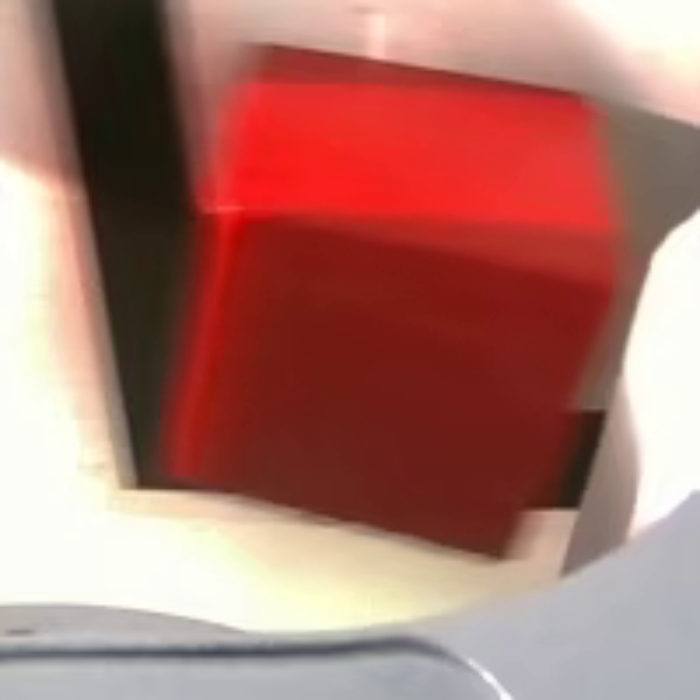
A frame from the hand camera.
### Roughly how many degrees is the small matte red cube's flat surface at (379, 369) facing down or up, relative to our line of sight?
down by 34°

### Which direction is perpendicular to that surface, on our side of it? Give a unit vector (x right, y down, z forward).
x=-0.03, y=0.55, z=-0.83

